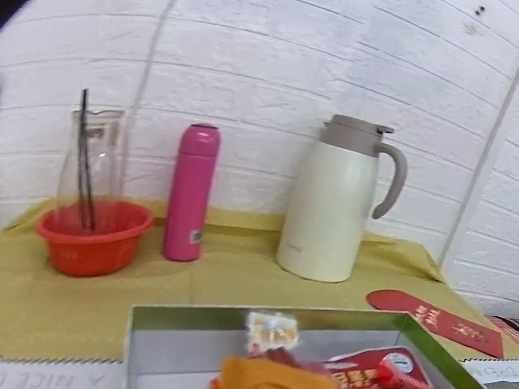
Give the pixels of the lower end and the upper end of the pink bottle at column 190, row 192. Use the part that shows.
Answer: column 182, row 261 and column 204, row 124
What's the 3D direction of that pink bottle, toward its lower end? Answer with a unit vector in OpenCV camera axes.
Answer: [-0.17, 0.97, 0.15]
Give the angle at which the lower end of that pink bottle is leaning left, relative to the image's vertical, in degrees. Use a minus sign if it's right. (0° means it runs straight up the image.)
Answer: 9
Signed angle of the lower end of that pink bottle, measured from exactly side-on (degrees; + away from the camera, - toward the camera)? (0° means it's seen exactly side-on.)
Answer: 10
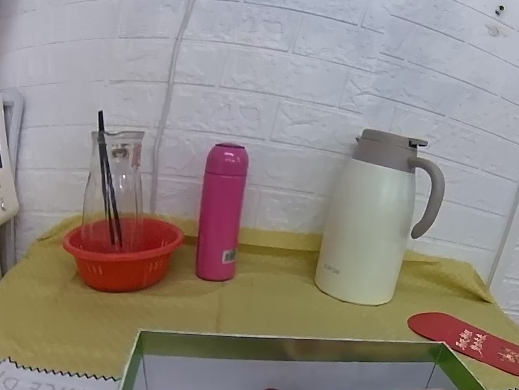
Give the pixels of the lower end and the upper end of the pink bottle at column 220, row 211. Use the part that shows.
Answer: column 214, row 280 and column 230, row 143
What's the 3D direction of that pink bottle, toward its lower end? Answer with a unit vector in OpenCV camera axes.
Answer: [-0.14, 0.98, 0.13]
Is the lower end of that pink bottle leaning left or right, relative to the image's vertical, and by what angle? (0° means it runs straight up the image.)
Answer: Left by 7°
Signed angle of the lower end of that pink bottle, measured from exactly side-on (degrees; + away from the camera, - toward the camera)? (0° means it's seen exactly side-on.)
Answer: 11
